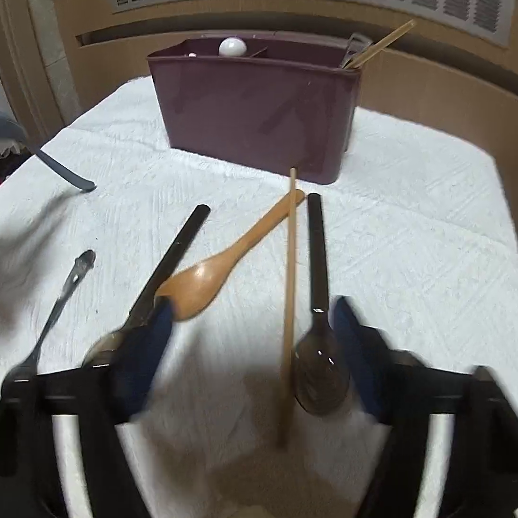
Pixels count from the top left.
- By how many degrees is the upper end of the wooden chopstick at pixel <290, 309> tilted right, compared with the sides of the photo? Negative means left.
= 2
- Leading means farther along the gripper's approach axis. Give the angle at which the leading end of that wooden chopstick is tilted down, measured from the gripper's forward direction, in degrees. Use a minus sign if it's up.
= -34
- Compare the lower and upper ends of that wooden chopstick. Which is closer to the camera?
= lower
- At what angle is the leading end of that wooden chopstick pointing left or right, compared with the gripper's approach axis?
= 7° right
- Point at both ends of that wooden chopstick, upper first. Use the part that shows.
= <291, 168> and <281, 447>
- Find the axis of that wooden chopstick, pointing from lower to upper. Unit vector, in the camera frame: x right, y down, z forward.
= x=0.08, y=-0.83, z=0.56
